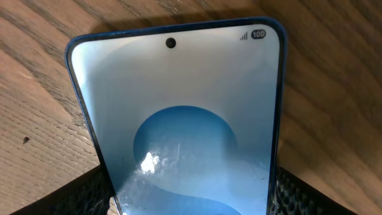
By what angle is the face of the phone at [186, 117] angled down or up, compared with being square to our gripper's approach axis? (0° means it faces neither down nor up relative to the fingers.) 6° up
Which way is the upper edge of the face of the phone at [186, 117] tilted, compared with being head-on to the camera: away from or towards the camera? towards the camera
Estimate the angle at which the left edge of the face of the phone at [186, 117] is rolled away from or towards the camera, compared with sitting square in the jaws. 2° away from the camera
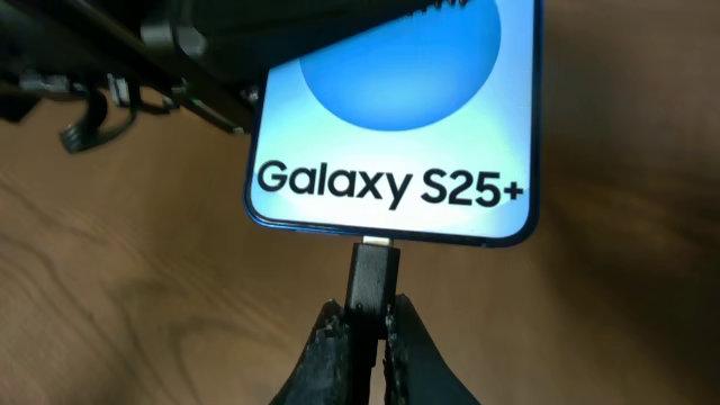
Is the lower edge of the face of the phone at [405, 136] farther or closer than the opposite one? closer
